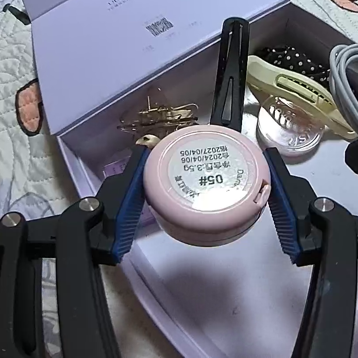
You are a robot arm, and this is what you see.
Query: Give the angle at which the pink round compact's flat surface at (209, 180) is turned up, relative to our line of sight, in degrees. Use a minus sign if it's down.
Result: 28
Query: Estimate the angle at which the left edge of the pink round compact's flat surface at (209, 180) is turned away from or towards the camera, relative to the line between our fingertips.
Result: towards the camera by 3 degrees
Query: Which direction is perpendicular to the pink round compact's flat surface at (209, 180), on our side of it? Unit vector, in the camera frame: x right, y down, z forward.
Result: (-0.01, -0.47, -0.89)
